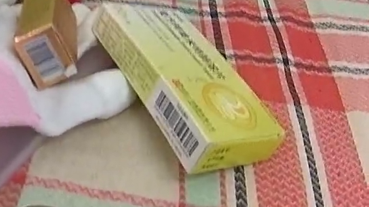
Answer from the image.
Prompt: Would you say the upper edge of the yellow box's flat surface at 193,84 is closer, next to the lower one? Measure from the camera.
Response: No.

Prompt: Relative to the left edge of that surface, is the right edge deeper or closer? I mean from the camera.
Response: Deeper.

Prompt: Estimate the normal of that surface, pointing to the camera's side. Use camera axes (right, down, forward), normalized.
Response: [0.44, -0.76, -0.49]

